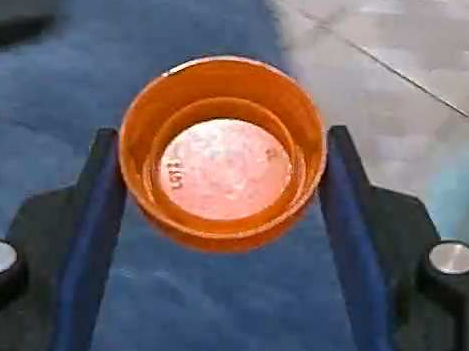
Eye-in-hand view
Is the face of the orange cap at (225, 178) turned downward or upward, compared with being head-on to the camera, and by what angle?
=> 21 deg up
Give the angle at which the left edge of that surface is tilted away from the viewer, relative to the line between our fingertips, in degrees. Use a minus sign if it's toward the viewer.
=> 1
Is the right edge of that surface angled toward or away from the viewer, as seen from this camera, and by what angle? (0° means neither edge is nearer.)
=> 1 deg toward
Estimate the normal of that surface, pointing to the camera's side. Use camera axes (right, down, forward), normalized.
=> [0.00, -0.37, -0.93]
